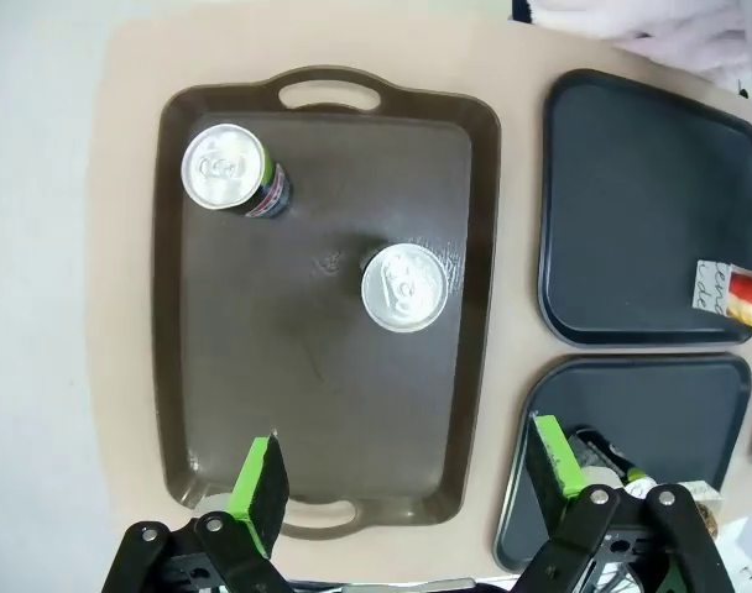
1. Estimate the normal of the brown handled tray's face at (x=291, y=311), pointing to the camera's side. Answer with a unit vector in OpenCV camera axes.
[0.05, 0.15, -0.99]
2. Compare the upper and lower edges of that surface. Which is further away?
Lower.
